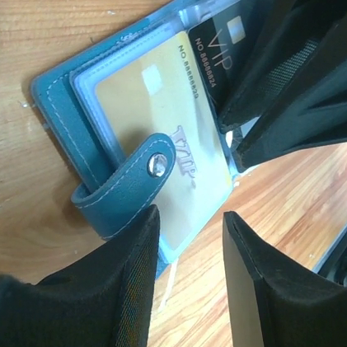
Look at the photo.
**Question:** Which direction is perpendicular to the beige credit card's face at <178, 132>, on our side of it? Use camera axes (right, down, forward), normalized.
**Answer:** (0.73, 0.14, -0.67)

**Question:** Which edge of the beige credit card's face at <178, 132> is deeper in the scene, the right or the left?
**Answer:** Right.

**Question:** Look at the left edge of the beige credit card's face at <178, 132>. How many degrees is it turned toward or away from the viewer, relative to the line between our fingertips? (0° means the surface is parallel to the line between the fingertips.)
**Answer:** 50 deg toward.

